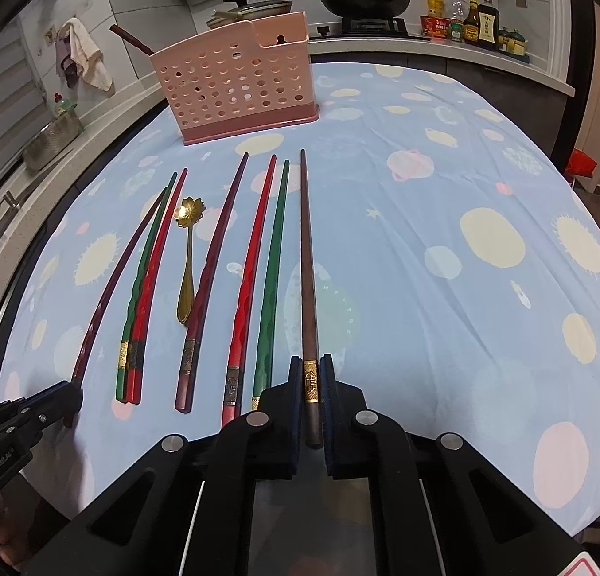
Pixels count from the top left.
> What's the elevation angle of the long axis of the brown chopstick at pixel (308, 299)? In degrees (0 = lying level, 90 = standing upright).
2 deg
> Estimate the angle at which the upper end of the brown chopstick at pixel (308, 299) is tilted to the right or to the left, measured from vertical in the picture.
2 deg to the left
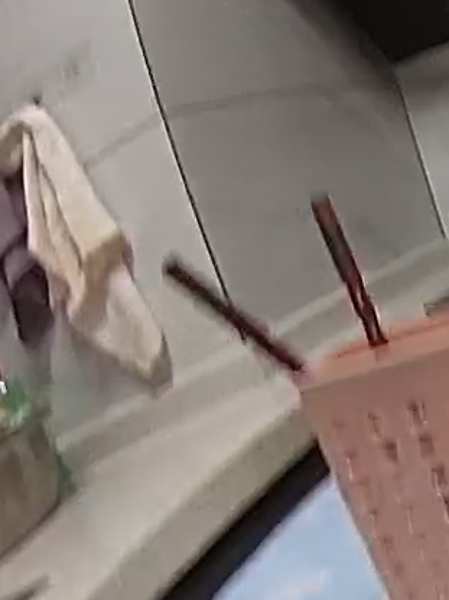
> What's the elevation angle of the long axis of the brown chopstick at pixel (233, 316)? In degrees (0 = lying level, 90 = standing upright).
64 deg
